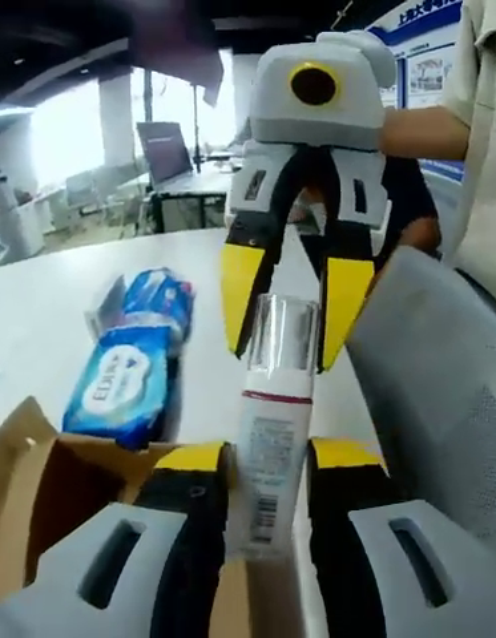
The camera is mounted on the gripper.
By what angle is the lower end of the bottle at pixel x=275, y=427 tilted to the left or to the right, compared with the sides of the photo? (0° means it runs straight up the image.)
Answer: left by 4°
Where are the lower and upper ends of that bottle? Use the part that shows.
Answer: x=264, y=558 and x=284, y=294
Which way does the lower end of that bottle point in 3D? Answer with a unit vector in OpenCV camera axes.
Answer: x=-0.08, y=0.98, z=-0.20
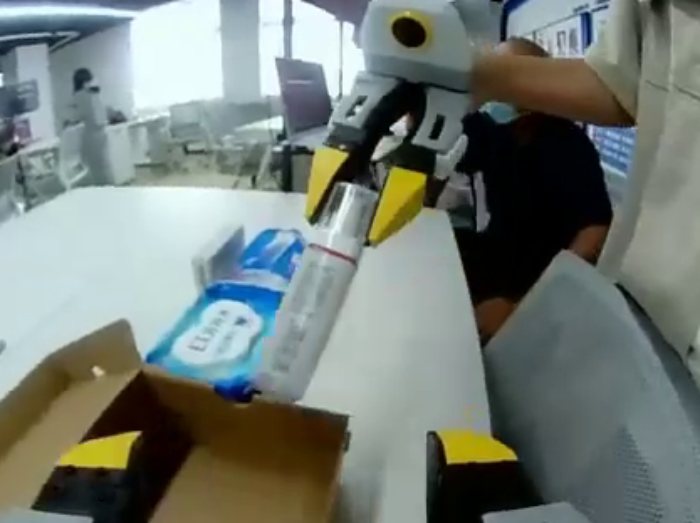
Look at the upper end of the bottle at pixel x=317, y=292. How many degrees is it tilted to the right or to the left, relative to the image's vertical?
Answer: right by 21°
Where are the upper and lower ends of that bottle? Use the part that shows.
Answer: x=358, y=185 and x=274, y=398
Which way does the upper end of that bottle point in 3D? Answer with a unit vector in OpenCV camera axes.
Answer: x=0.35, y=-0.92, z=0.14
